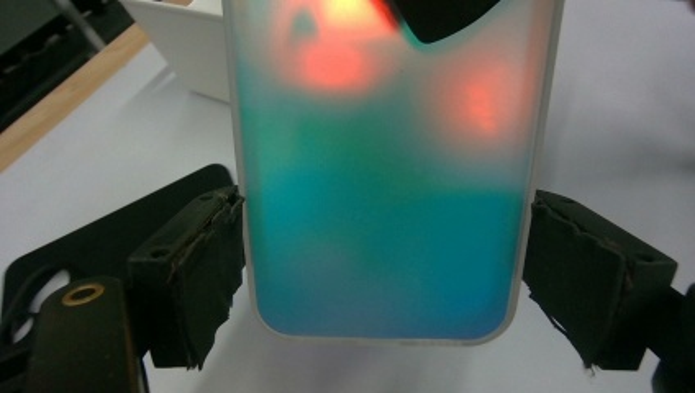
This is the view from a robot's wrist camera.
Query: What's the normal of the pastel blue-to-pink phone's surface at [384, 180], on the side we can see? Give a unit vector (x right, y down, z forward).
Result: (-0.07, 0.23, -0.97)
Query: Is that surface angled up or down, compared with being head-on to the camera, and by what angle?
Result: down by 11°
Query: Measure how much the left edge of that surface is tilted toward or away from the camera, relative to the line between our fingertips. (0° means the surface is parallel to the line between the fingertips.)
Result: away by 4°
